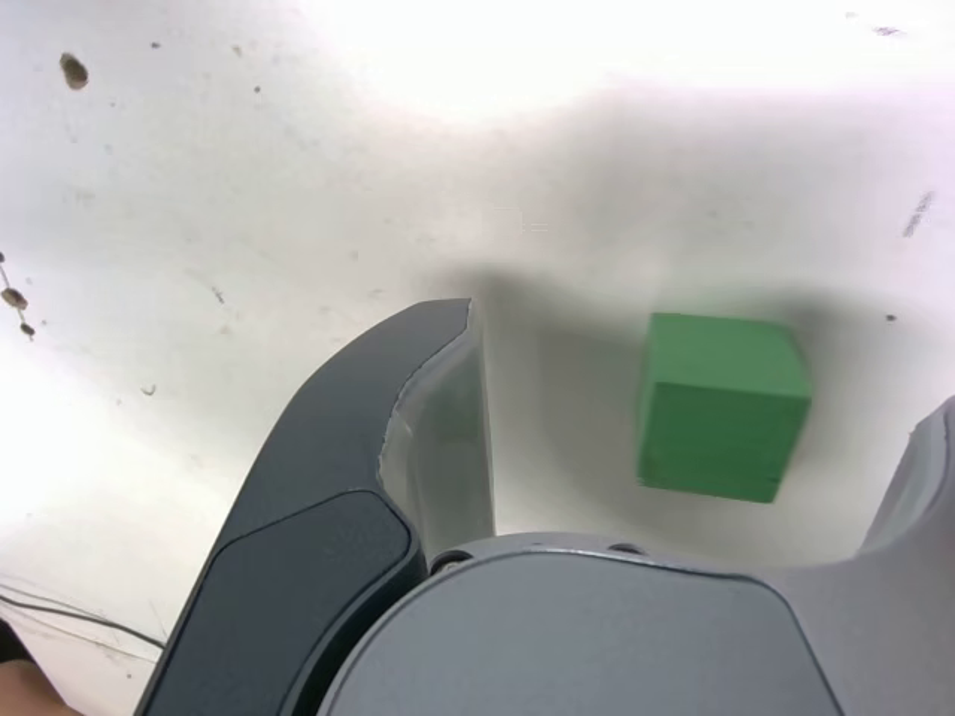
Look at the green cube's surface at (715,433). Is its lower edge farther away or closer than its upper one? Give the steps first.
Normal (right, down, forward): x=-0.22, y=0.51, z=-0.83
Result: farther away
